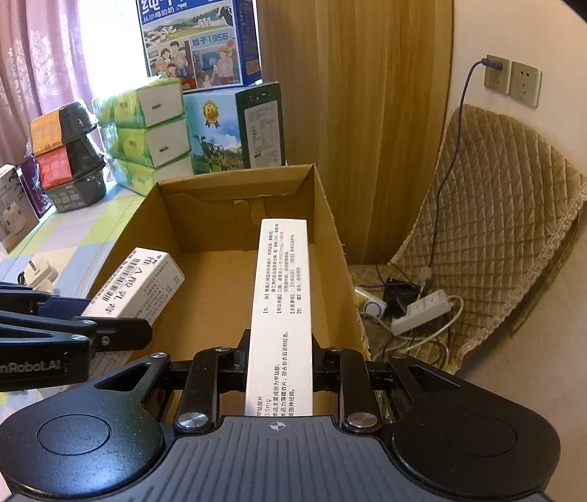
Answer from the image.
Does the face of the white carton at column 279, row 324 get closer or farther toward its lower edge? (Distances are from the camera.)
closer
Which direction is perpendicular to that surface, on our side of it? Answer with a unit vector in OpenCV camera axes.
[0.02, -0.69, -0.73]
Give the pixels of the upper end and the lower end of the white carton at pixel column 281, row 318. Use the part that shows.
column 281, row 219 and column 280, row 416
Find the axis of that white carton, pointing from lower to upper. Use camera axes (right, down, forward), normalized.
[-0.03, -0.72, 0.69]
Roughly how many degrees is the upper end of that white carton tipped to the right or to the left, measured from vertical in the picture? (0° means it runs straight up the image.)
0 degrees
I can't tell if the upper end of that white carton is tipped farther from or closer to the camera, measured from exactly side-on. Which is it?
farther
